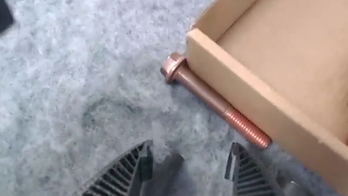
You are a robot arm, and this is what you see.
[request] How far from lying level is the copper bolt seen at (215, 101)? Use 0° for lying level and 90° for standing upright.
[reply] 6°.
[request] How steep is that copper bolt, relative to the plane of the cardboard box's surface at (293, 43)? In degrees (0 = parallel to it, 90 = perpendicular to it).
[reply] 4°.
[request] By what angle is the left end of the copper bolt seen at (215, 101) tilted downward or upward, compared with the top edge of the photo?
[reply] 40° upward.
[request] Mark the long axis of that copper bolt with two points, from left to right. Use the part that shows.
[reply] (165, 60) and (268, 146)
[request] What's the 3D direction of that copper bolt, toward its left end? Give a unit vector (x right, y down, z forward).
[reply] (-0.74, -0.64, 0.19)
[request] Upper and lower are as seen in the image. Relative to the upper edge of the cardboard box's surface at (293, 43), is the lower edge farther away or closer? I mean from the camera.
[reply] Closer.
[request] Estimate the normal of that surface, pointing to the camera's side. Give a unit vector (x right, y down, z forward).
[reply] (-0.02, -0.38, -0.93)
